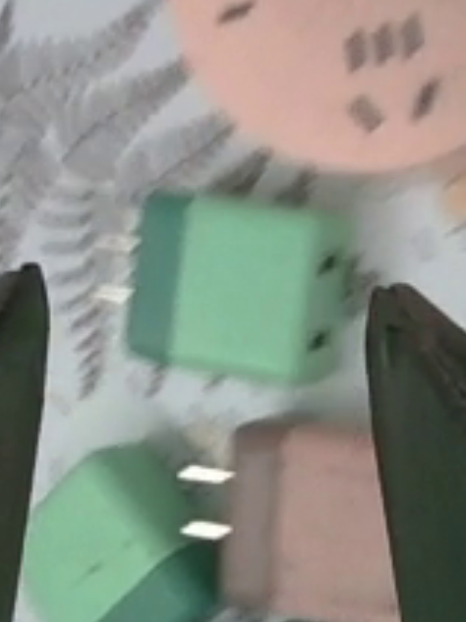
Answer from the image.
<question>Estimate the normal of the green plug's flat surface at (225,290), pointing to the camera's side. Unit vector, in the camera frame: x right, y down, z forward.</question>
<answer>(-0.40, 0.00, -0.92)</answer>
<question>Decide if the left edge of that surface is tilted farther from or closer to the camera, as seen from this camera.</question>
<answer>Farther</answer>
